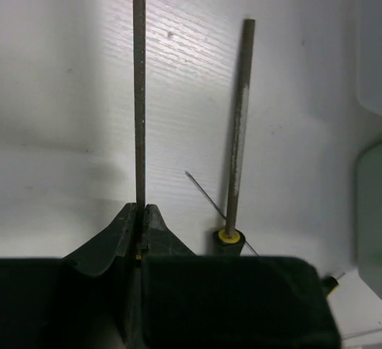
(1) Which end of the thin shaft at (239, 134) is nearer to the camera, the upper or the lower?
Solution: upper
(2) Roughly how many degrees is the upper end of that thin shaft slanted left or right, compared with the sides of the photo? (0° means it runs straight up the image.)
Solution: 5 degrees right
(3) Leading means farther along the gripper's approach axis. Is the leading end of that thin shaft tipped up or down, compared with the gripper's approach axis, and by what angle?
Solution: 69 degrees up
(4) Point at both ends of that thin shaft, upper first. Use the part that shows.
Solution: (248, 19) and (229, 236)
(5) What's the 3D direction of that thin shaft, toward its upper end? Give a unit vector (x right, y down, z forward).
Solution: x=0.00, y=-0.87, z=-0.49
